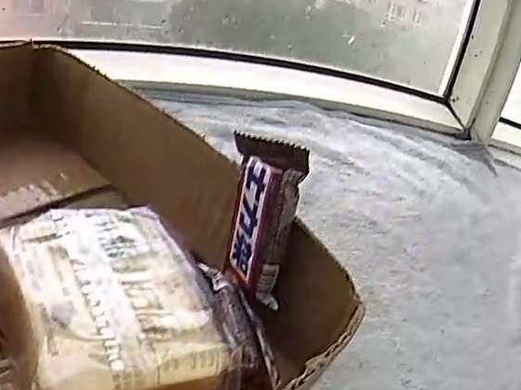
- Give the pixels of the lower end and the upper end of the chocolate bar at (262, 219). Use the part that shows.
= (242, 299) and (277, 139)
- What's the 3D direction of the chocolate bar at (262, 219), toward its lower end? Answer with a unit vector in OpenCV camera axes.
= (-0.24, 0.96, 0.15)
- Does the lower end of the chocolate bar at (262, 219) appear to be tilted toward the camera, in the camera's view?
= No
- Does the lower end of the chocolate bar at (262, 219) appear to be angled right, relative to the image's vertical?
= No
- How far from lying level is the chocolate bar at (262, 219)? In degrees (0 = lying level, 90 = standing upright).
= 65 degrees
